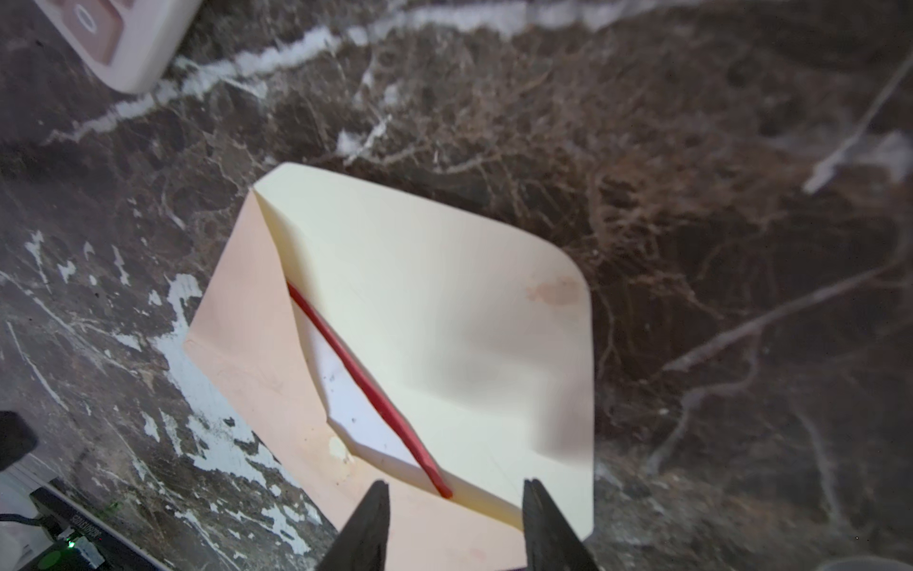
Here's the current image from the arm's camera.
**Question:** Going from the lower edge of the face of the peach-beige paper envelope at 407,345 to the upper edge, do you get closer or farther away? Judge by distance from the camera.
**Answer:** Closer.

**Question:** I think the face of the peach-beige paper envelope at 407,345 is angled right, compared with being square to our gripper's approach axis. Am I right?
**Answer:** No.

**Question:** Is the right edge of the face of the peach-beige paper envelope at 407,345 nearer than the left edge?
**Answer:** Yes.

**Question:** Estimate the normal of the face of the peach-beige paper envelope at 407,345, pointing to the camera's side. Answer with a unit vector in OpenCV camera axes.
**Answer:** (-0.30, 0.35, -0.89)

